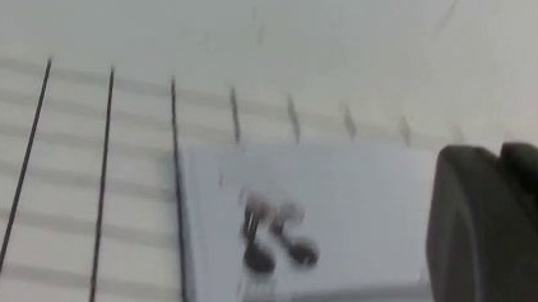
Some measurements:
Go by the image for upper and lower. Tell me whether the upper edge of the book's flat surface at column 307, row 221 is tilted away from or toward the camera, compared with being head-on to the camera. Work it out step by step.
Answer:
Normal (right, down, forward): (0.04, -0.80, -0.60)
Result: Away.
